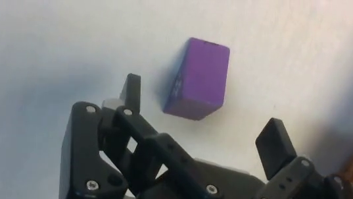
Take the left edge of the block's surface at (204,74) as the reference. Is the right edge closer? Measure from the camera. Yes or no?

no

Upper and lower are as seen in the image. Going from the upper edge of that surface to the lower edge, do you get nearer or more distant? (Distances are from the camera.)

nearer

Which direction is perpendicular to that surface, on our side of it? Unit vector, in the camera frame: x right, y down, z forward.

[0.28, -0.28, -0.92]

